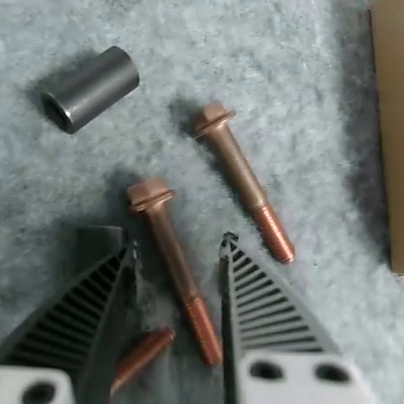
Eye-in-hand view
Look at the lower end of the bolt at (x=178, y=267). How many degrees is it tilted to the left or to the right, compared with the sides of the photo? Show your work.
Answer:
Ends: lower (x=217, y=364); upper (x=142, y=180)
Result: 22° to the right
